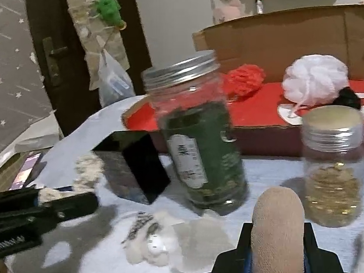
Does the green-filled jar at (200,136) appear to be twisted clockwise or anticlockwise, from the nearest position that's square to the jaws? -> Anticlockwise.
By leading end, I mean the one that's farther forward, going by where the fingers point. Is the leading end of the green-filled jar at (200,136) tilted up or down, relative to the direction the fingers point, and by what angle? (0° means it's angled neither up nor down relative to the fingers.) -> Down by 73 degrees.
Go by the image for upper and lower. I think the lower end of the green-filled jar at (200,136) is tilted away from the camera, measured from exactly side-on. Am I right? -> Yep.
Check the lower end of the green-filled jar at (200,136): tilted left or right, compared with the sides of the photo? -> Right.
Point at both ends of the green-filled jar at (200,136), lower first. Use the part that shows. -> (227,213) and (178,58)
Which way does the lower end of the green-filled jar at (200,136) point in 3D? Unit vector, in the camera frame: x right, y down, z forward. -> [0.32, 0.89, 0.33]
